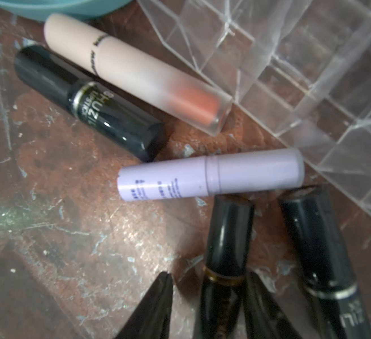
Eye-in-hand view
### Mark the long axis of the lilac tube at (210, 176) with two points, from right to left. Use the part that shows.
(304, 167) and (117, 185)

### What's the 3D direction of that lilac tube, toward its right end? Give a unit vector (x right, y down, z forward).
[0.98, -0.10, -0.19]

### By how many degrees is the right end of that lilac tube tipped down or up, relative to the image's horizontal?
Up by 6 deg.

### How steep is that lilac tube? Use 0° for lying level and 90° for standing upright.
3 deg.

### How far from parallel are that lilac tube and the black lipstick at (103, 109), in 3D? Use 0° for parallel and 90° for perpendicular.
37 deg.

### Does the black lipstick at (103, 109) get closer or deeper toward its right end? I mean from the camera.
Closer.

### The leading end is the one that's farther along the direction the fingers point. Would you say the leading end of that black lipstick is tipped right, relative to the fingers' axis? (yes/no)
No.

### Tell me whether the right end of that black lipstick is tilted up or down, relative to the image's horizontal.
Down.

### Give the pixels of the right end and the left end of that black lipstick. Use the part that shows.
(161, 148) and (17, 53)

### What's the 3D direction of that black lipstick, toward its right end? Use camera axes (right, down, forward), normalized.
[0.84, 0.52, -0.18]

